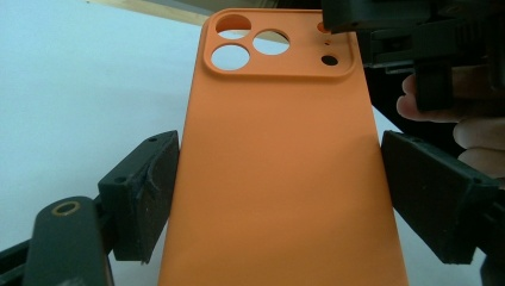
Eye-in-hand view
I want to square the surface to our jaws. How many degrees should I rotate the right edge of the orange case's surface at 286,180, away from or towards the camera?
turn it 1° towards the camera
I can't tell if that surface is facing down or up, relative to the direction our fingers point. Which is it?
up
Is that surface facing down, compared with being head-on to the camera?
no
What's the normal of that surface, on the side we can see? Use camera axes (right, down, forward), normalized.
[0.01, -0.39, -0.92]
